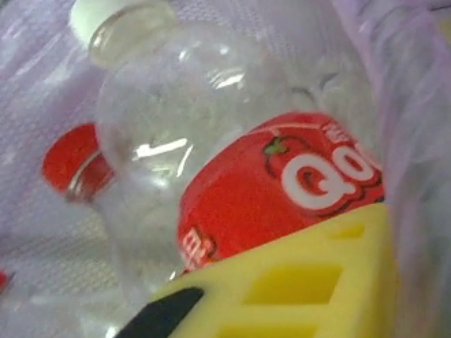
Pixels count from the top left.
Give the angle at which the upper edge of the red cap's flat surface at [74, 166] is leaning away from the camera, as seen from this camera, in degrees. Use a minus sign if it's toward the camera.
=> 6
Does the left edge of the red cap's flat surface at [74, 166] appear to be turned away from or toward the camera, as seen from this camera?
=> away from the camera
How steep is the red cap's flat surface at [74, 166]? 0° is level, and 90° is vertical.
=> 26°
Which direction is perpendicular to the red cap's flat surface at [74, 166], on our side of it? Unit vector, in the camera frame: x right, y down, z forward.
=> (-0.48, -0.05, -0.87)
